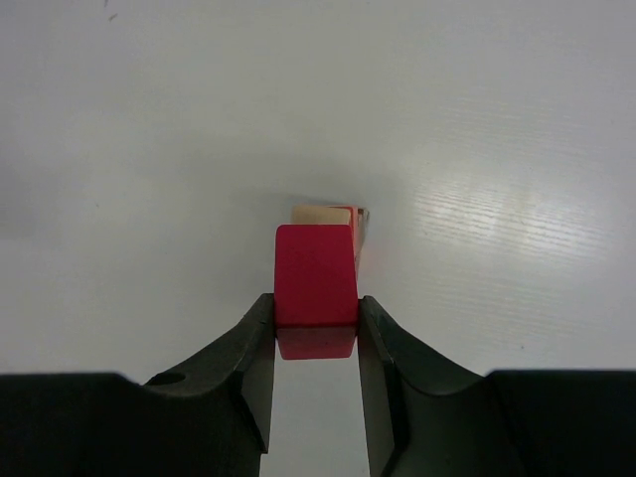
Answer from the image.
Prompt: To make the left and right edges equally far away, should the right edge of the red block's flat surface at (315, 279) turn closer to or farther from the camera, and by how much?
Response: Turn it 1 degree farther from the camera.

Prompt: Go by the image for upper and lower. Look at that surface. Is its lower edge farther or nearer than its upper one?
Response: Nearer.

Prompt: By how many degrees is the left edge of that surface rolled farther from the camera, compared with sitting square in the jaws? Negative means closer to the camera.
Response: 0

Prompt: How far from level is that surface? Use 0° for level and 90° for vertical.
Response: 36 degrees.

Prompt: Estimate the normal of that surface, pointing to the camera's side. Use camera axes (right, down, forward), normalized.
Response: x=-0.01, y=-0.50, z=-0.86

